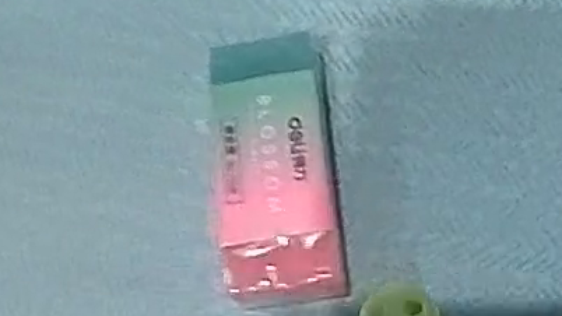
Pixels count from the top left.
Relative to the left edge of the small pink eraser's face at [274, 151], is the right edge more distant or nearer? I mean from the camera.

nearer

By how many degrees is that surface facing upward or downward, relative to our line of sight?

25° up

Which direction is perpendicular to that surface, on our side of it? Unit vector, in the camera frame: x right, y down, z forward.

[-0.23, -0.41, -0.88]

